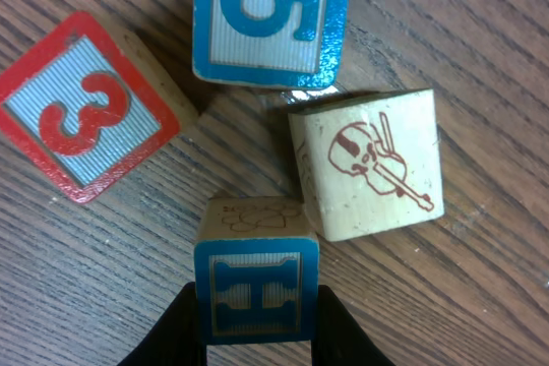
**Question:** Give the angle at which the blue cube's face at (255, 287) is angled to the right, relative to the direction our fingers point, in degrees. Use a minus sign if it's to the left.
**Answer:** 4

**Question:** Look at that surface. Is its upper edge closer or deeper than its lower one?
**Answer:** closer

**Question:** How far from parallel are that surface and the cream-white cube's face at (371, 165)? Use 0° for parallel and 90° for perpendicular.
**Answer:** 2°

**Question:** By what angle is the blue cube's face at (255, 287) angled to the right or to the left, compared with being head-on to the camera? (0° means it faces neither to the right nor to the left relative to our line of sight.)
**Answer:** to the right by 2°

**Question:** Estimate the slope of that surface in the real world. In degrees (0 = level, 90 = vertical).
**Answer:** 1°

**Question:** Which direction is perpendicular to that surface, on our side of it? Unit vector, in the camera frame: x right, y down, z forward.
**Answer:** x=0.09, y=0.26, z=-0.96

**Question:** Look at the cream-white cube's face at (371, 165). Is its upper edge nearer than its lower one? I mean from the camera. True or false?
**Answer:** true

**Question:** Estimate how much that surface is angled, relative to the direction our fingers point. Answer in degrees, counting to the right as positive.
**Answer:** 5

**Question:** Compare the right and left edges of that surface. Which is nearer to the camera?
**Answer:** the left edge

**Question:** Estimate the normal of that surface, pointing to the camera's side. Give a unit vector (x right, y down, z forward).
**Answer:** x=0.09, y=0.23, z=-0.97

